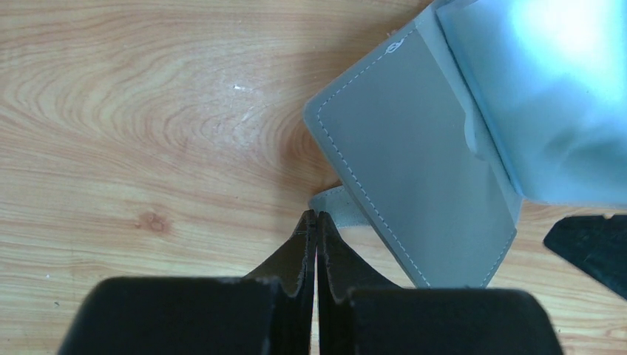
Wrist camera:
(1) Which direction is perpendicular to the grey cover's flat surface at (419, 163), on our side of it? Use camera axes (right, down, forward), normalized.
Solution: x=0.48, y=-0.03, z=-0.88
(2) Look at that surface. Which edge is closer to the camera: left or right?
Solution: Left.
